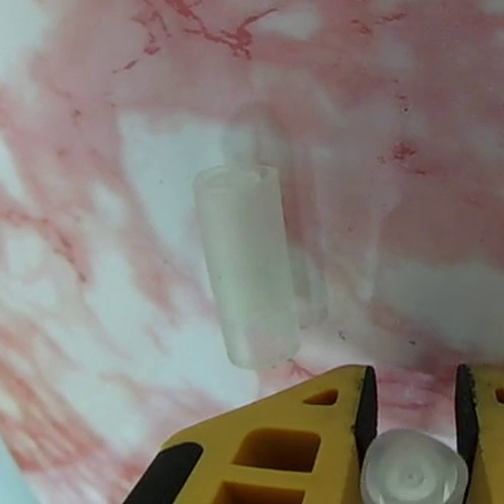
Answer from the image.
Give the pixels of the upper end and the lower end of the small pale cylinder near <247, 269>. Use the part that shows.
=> <232, 167> and <266, 369>
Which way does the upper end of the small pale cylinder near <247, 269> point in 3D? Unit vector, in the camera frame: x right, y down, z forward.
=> [-0.12, -0.88, -0.46]
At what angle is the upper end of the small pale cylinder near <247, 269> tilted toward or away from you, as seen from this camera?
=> 30 deg toward me.
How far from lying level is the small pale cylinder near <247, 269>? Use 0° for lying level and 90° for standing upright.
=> 1 deg.
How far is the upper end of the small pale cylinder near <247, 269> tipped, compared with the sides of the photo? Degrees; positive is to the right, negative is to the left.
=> -9
